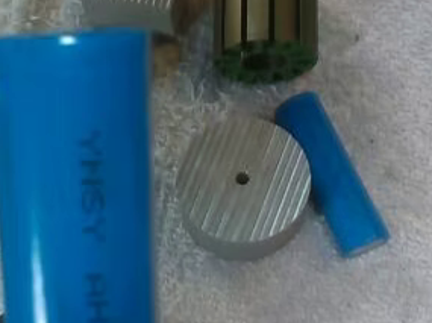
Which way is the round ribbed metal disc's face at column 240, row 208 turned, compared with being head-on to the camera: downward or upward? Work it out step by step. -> Normal (right, down, forward): [-0.10, -0.34, -0.93]
Result: Up.
